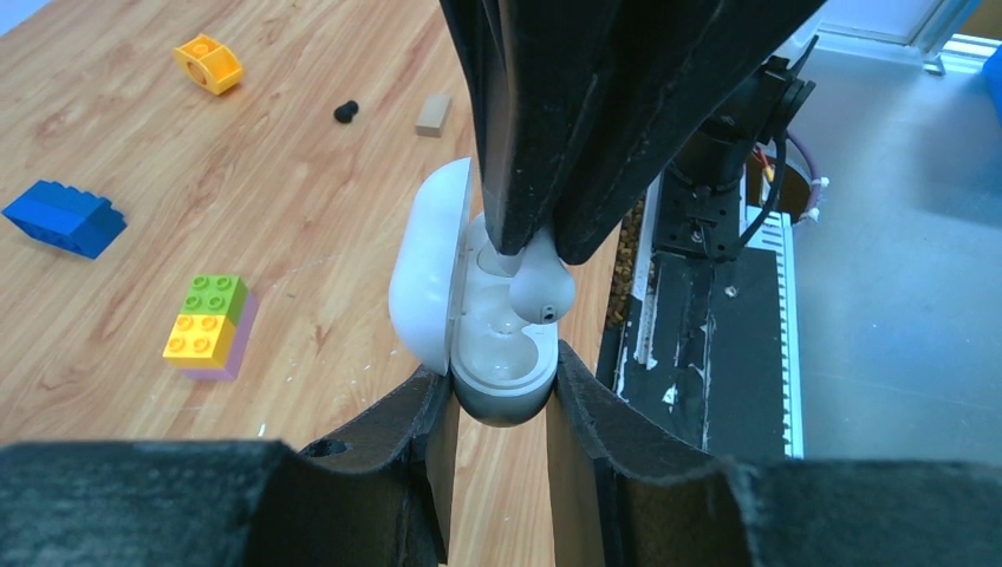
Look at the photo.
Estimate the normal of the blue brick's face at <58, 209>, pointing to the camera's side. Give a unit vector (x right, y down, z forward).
x=0.04, y=-0.50, z=-0.87
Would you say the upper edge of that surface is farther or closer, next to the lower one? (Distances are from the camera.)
farther
